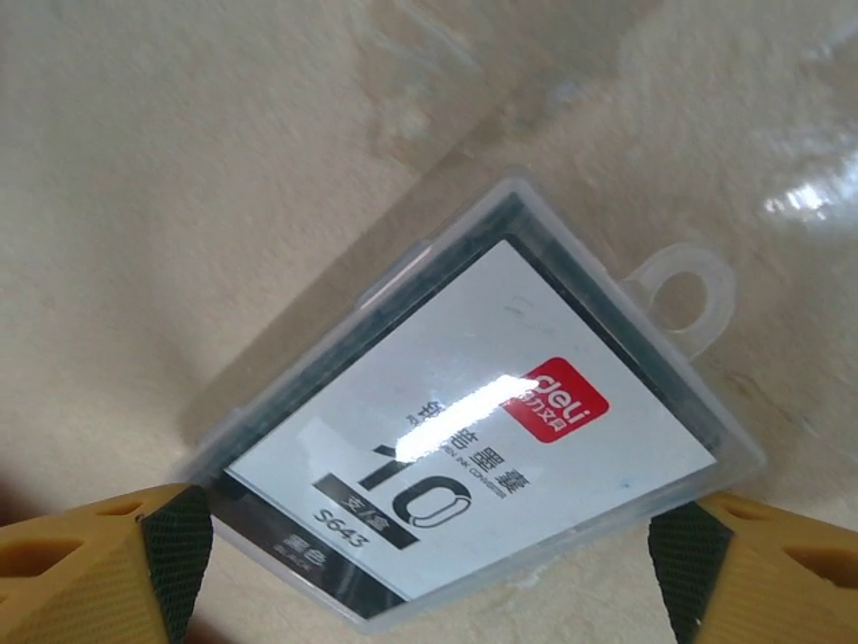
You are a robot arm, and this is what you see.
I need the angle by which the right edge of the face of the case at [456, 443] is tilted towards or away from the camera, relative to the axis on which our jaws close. towards the camera by 9 degrees
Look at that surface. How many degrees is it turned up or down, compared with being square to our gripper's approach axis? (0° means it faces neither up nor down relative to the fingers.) down by 3 degrees
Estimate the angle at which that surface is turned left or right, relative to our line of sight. left by 10 degrees
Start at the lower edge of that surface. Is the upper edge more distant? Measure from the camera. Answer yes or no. no
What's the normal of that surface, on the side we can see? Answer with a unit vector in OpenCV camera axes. (-0.16, 0.49, -0.85)
